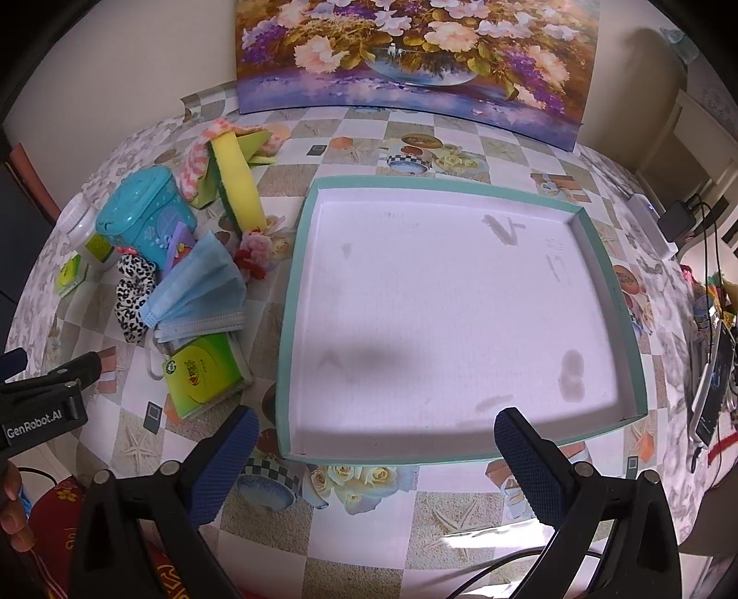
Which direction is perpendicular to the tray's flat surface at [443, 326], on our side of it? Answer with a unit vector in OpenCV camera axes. [-0.01, -0.46, -0.89]
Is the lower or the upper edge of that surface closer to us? The lower edge
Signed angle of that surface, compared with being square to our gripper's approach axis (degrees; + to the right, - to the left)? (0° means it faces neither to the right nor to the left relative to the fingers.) 1
